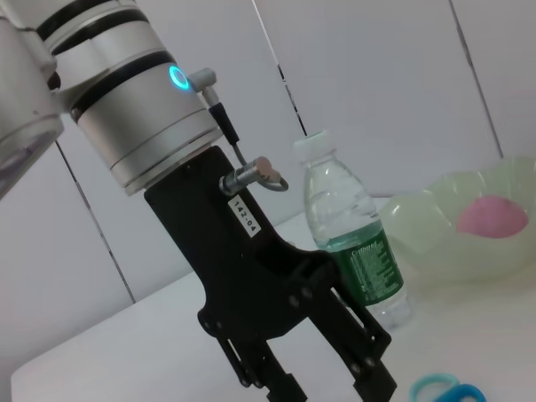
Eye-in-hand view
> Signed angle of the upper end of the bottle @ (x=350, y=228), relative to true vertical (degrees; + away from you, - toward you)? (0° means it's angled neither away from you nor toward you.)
7
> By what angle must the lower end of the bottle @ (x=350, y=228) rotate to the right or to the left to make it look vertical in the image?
turn it to the left by 27 degrees
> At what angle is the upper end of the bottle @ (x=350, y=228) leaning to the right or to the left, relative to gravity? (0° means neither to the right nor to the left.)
to the left by 5 degrees
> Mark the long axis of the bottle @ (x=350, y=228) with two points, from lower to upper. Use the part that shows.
(x=399, y=325) and (x=305, y=137)
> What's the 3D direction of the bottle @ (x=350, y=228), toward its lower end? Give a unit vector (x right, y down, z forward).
x=0.45, y=0.89, z=0.05
